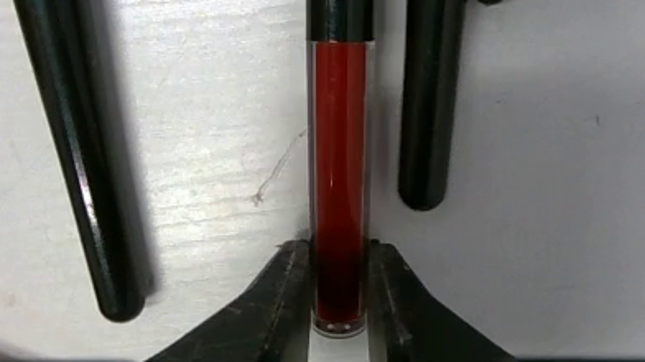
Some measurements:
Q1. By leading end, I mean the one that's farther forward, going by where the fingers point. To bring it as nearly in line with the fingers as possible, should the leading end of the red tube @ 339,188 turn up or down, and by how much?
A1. Turn it 58° down

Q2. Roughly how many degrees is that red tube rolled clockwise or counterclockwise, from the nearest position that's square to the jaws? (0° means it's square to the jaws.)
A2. 0°

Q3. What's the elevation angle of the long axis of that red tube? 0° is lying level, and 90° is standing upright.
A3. 0°

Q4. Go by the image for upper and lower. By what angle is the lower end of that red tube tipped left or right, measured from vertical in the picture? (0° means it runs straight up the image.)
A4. 1° right

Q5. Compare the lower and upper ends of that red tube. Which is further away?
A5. Lower

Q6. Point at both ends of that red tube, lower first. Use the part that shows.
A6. 342,336 and 336,43

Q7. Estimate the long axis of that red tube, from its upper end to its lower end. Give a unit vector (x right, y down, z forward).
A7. x=0.03, y=0.95, z=0.31

